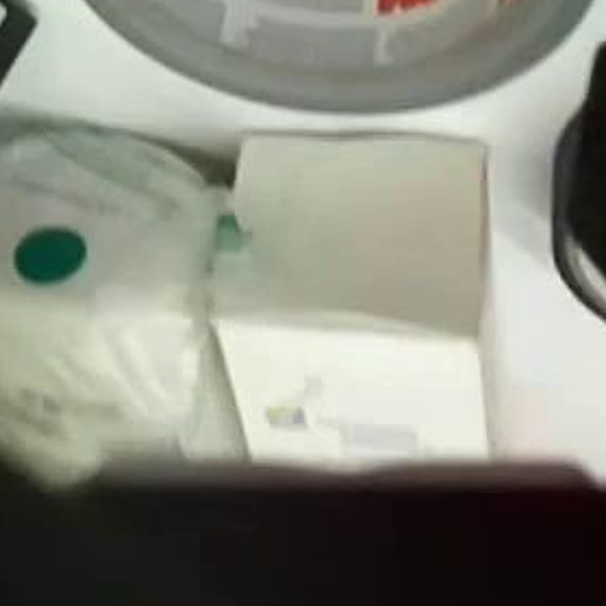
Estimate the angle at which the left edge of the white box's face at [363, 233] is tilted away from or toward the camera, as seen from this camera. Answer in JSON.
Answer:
{"direction": "away", "degrees": 3}
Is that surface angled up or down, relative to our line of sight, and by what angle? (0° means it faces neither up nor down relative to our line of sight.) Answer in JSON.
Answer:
{"direction": "up", "degrees": 37}
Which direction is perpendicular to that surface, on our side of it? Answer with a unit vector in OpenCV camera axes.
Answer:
x=-0.06, y=-0.58, z=-0.82
